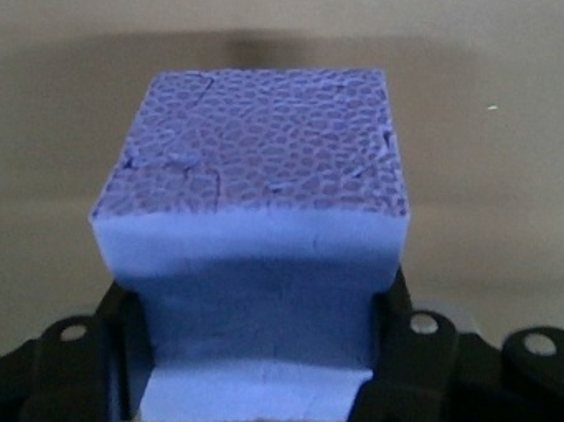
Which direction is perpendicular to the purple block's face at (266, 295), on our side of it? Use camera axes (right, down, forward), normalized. [-0.03, 0.64, -0.77]
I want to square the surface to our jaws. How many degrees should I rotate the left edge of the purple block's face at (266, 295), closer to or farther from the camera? turn it closer to the camera by 1 degree
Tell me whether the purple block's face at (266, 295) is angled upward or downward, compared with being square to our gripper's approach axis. downward
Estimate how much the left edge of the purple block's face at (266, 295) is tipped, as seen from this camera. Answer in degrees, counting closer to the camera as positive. -4
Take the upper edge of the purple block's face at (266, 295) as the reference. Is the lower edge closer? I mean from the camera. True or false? false
